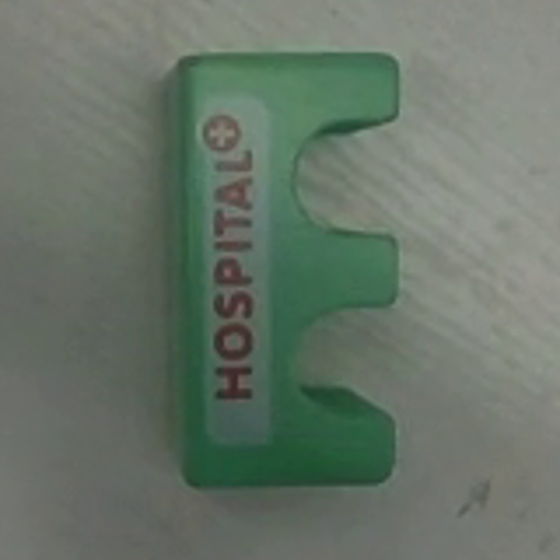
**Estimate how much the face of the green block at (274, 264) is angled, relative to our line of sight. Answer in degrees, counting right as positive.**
11

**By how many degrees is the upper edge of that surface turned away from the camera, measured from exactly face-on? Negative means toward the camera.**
-4

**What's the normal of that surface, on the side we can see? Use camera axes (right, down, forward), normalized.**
x=0.20, y=0.07, z=-0.98

